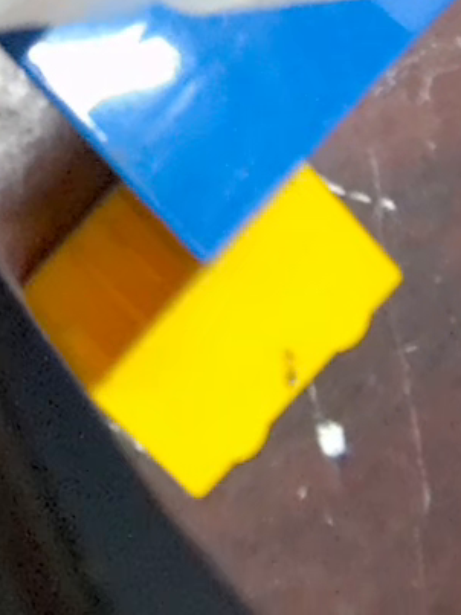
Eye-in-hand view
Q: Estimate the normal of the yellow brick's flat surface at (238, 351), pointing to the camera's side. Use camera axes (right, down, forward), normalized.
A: [0.54, 0.54, -0.64]
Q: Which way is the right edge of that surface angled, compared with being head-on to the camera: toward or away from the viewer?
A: away from the viewer
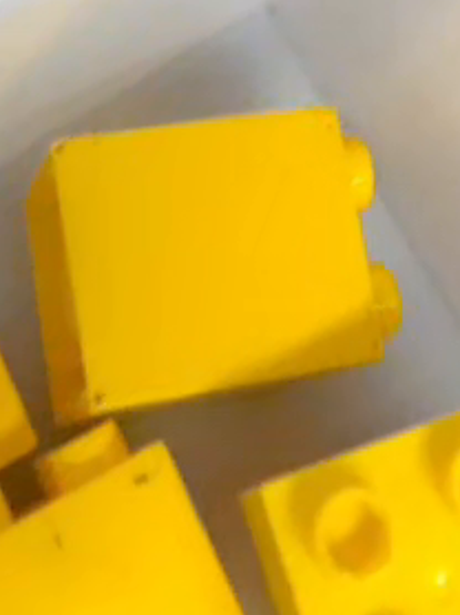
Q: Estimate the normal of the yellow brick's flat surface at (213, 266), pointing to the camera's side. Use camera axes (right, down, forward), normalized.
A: [0.23, -0.13, -0.96]
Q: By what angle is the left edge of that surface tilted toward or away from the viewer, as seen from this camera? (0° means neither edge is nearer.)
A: 13 deg toward the viewer
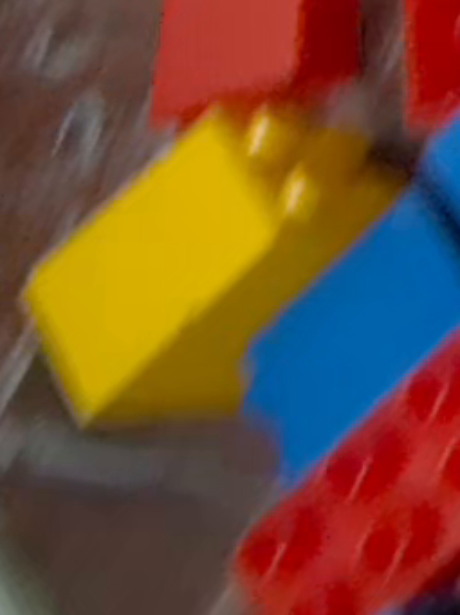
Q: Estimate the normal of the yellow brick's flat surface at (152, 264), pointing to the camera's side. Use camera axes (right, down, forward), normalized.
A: [-0.69, -0.12, -0.72]
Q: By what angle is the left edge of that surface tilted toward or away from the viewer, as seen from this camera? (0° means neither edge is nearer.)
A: 46 deg away from the viewer
